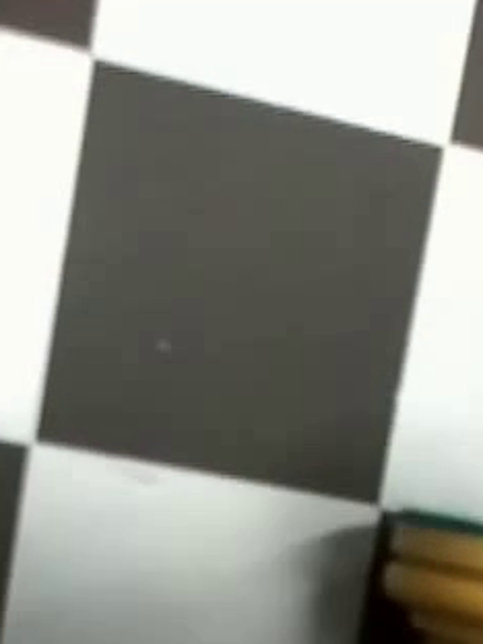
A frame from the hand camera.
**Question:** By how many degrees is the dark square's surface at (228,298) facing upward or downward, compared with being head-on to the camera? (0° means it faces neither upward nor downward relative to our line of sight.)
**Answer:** Up by 6°

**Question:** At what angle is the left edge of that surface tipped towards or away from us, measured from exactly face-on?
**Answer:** Towards by 16°

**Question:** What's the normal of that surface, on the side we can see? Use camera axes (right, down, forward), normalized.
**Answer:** (0.28, -0.09, -0.95)

